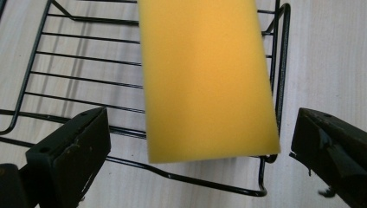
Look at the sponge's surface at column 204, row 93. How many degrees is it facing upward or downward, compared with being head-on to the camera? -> 12 degrees up
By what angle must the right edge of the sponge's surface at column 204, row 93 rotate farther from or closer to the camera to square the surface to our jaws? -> turn it 4 degrees farther from the camera
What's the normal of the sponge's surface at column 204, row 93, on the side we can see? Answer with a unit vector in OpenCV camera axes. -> (-0.08, -0.15, -0.99)
